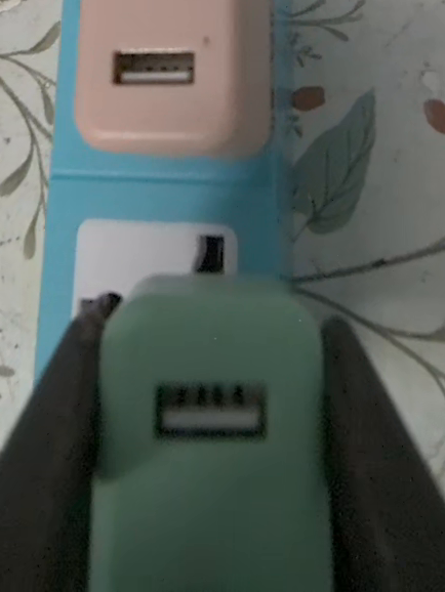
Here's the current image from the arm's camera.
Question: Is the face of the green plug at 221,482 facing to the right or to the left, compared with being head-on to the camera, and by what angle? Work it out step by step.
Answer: Normal (right, down, forward): [0.00, 0.14, -0.99]
Result: 0°

